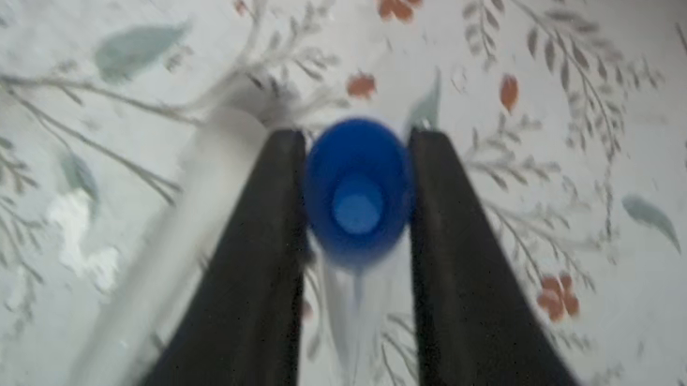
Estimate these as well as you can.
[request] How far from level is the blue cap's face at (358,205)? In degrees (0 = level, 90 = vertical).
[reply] 17 deg
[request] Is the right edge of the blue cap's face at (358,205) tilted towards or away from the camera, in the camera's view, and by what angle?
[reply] 7 deg towards the camera
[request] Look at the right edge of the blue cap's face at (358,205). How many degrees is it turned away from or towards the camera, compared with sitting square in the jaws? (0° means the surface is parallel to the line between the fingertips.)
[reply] 8 deg towards the camera
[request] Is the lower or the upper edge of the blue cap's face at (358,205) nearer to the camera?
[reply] The upper edge
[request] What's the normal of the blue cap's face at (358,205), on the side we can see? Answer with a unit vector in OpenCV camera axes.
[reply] x=-0.14, y=0.22, z=-0.96
